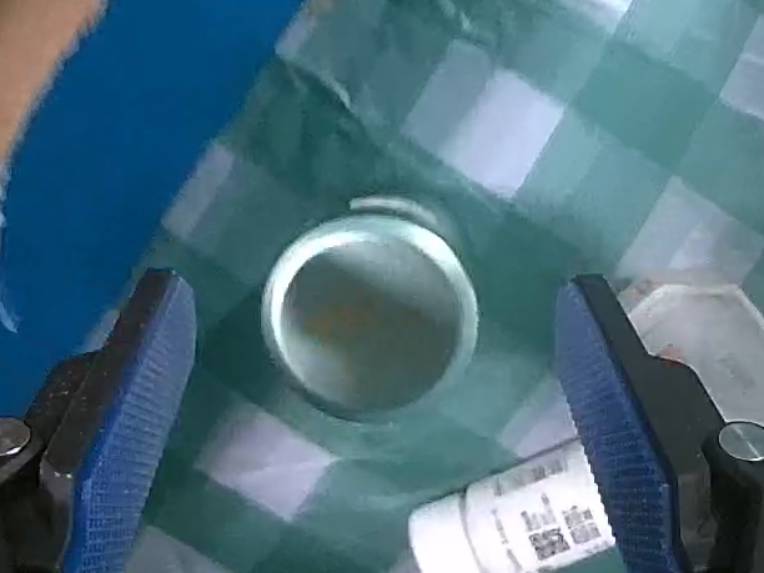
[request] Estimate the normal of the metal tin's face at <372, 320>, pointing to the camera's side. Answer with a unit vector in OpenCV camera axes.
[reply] (-0.11, 0.18, -0.98)
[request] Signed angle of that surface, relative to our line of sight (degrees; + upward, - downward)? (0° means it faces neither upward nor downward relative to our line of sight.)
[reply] -13
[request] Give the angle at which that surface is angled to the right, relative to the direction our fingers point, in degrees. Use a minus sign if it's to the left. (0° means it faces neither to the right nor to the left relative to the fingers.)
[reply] -8
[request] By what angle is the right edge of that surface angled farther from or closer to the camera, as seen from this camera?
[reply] 7° closer
